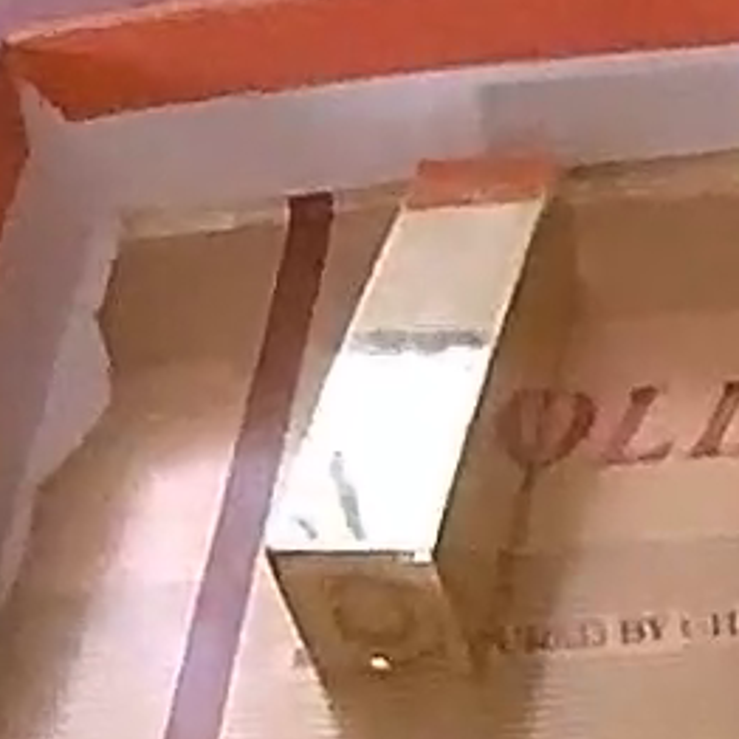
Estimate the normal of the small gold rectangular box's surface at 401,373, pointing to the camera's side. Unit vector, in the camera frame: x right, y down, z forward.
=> (-0.24, -0.72, -0.65)
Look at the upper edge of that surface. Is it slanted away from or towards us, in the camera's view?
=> away
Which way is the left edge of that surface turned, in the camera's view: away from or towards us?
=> away
